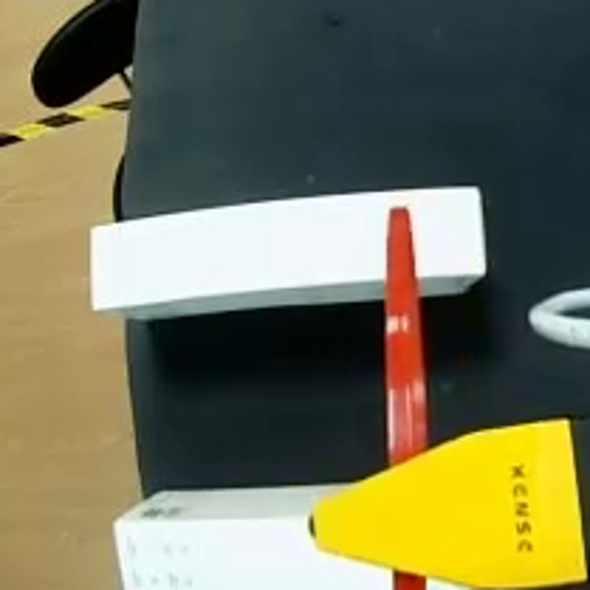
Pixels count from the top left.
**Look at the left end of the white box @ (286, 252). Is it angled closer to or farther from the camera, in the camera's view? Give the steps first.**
Ends: left (90, 281); right (484, 235)
Axis, right to left (right, down, forward): [-0.99, 0.10, 0.13]
Result: Farther

